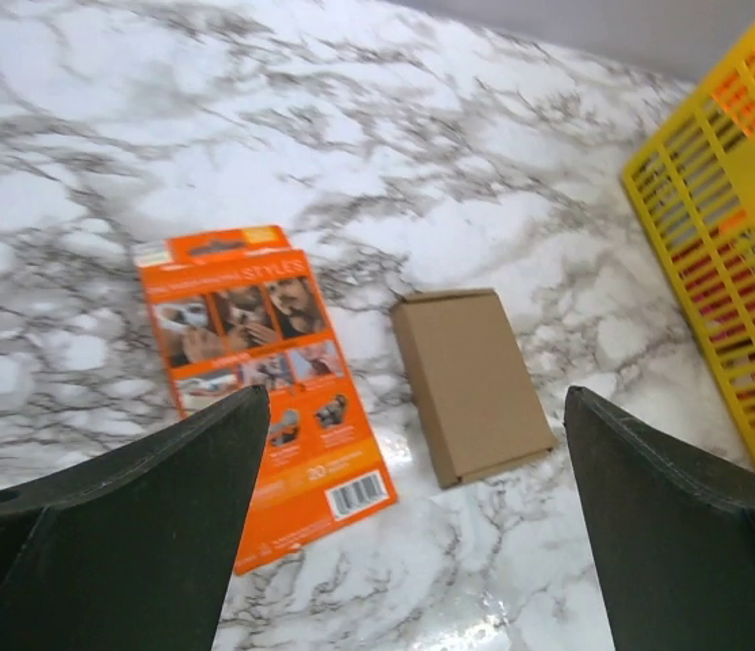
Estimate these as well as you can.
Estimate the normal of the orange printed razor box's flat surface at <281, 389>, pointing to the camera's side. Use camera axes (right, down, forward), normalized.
x=0.36, y=-0.37, z=-0.86
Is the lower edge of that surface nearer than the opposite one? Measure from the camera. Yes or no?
Yes
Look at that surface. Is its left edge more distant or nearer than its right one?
Nearer
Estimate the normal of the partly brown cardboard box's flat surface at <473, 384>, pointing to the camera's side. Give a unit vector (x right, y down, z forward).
x=0.30, y=-0.40, z=-0.87
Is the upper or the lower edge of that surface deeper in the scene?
The upper edge
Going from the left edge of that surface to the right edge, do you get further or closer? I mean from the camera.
Further
